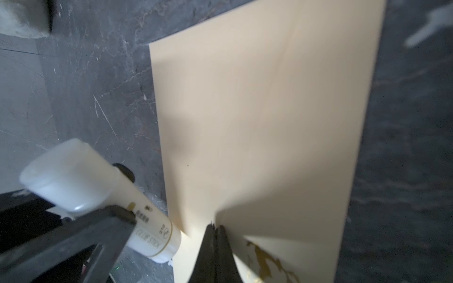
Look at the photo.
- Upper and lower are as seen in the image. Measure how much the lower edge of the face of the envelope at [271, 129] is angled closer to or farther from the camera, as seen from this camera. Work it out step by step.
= Normal (right, down, forward): [-0.56, 0.19, -0.81]
Result: 8 degrees farther from the camera.
